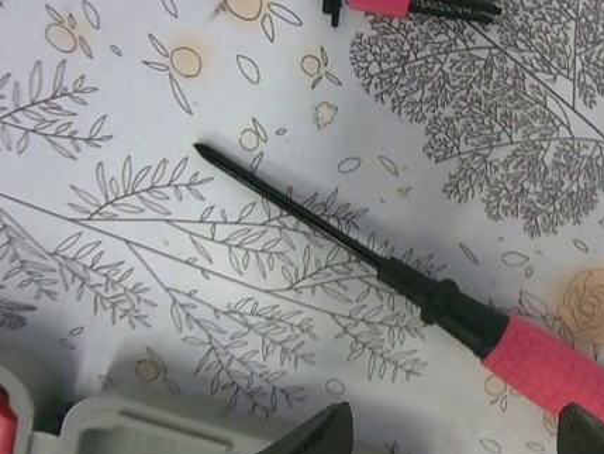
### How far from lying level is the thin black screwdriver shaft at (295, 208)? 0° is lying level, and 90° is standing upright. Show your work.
Ends: right (383, 264); left (194, 145)
Axis, left to right (right, down, forward): x=0.84, y=0.52, z=-0.11
Up: x=-0.19, y=0.09, z=-0.98
Result: 0 degrees.

